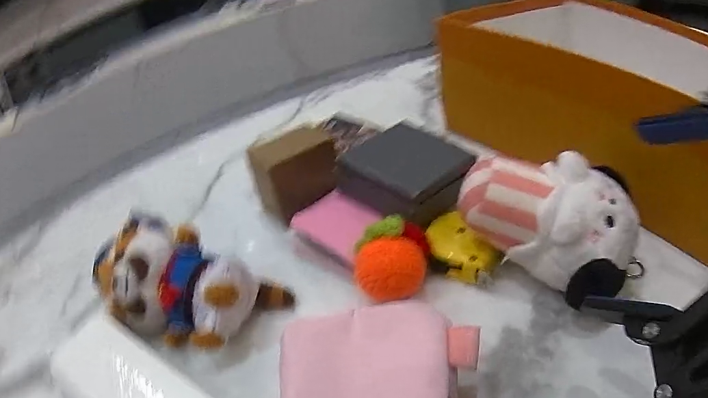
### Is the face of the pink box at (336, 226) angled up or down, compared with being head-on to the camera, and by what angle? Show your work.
Normal (right, down, forward): x=-0.05, y=-0.81, z=-0.58
Result: 52° up

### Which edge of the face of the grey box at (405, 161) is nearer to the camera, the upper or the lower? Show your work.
Normal (right, down, forward): x=-0.05, y=-0.77, z=-0.64
Result: Lower

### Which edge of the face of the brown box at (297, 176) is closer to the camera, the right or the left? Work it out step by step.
Normal (right, down, forward): x=0.55, y=0.31, z=-0.77
Result: Left

